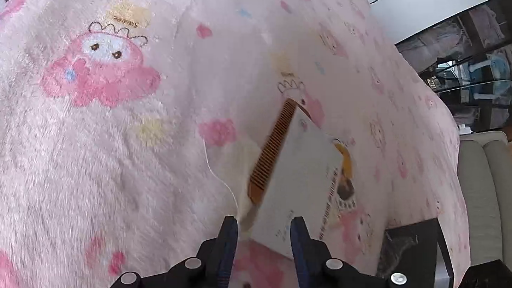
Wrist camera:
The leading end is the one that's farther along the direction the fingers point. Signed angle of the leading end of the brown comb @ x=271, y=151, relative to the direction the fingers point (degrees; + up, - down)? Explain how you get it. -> Ends: upper x=292, y=99; lower x=250, y=202
Axis, lower to upper (right, down, forward): x=0.35, y=-0.75, z=0.57
Fingers: x=0.02, y=-0.16, z=0.99
Result: 43
